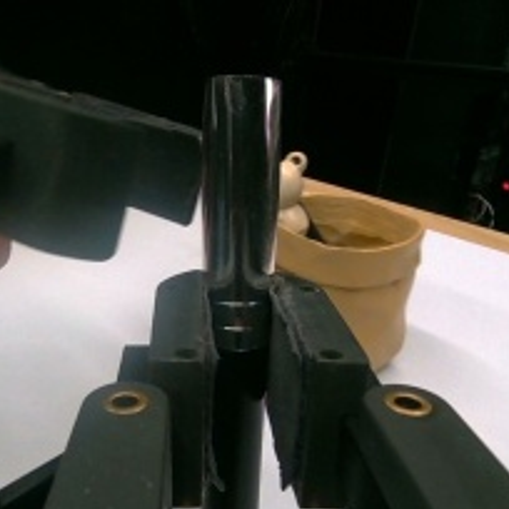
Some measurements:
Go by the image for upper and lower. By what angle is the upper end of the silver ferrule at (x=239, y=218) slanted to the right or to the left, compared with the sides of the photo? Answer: 0 degrees
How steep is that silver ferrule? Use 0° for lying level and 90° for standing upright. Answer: 81 degrees
